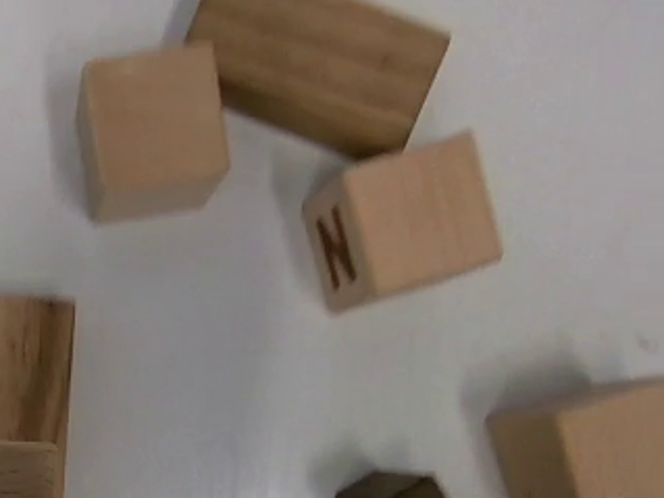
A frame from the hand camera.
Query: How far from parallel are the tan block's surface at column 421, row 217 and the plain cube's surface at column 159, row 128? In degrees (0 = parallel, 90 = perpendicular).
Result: 0 deg
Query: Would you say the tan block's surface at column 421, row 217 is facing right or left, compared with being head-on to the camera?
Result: right
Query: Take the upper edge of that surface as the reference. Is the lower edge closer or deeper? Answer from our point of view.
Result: closer
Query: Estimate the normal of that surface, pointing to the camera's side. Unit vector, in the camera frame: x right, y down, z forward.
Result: [0.33, -0.21, -0.92]
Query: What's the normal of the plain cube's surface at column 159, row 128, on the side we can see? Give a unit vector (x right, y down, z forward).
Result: [0.33, -0.21, -0.92]
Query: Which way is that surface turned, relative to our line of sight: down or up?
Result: up
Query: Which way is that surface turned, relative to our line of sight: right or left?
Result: right
